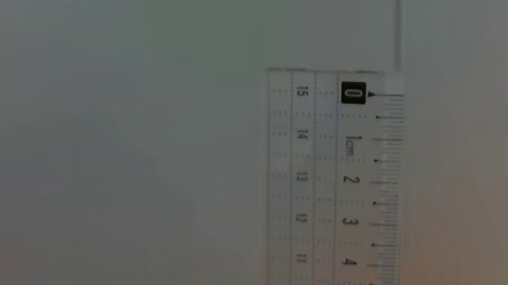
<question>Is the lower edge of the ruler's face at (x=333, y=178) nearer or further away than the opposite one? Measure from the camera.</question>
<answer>Further away.</answer>
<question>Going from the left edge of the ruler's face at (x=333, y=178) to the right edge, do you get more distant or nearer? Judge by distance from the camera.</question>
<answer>More distant.</answer>
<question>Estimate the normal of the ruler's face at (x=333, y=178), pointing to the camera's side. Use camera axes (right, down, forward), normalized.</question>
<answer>(0.59, 0.09, -0.80)</answer>
